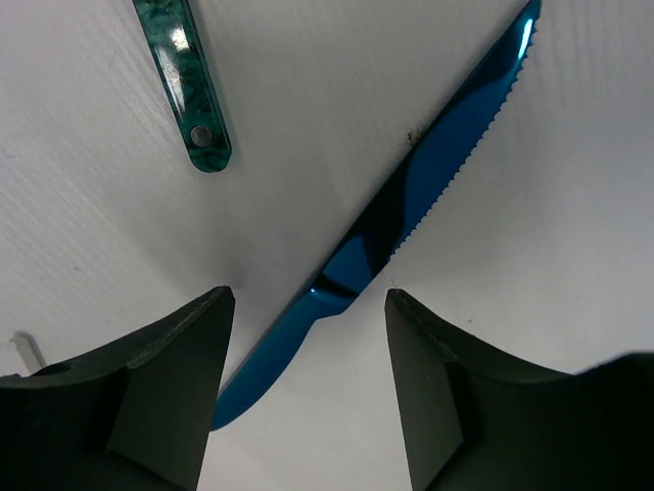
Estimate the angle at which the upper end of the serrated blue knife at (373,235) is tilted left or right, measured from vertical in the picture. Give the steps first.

Ends: upper (556,12); lower (213,429)
Result: 39 degrees right

